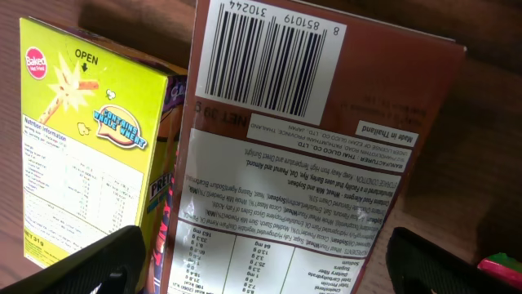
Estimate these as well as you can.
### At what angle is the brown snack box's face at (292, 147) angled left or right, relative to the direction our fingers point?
Left by 4°.

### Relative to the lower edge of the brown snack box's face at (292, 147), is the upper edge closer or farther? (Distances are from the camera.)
Closer.

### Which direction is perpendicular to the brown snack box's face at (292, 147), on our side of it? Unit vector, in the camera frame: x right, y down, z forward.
[-0.08, 0.29, -0.95]

